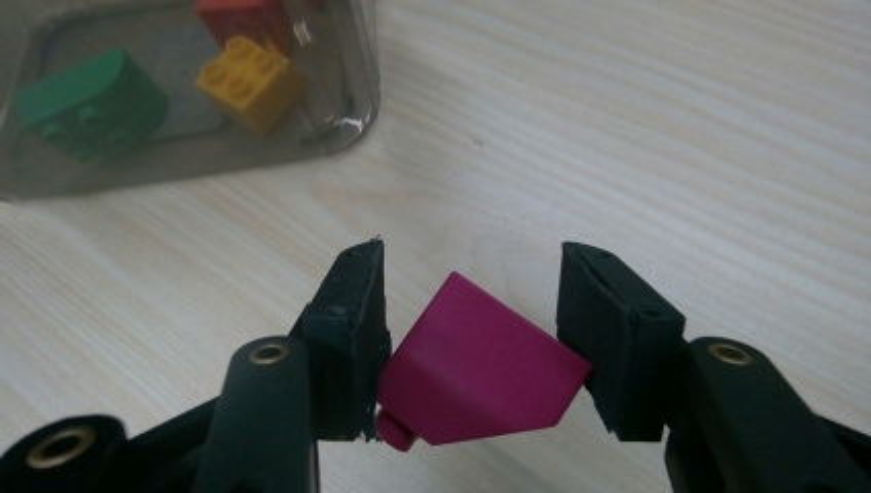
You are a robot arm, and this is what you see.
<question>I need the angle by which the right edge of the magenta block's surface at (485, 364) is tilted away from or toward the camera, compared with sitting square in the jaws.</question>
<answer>3 deg toward</answer>
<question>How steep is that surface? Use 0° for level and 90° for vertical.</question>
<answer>3 deg</answer>
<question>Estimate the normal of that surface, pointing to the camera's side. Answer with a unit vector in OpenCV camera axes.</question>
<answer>(-0.04, -0.37, -0.93)</answer>
